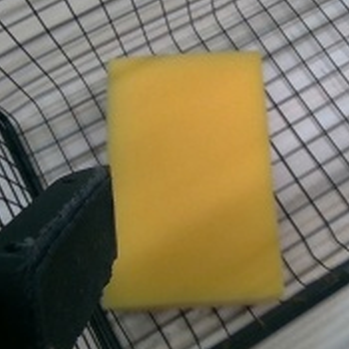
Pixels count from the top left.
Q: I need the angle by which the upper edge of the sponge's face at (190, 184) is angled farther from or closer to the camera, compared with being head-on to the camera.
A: 14° farther from the camera
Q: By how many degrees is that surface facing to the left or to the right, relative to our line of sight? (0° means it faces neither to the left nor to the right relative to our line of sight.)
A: 5° to the left
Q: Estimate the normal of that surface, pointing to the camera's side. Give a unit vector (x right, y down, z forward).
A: x=-0.12, y=-0.26, z=-0.96
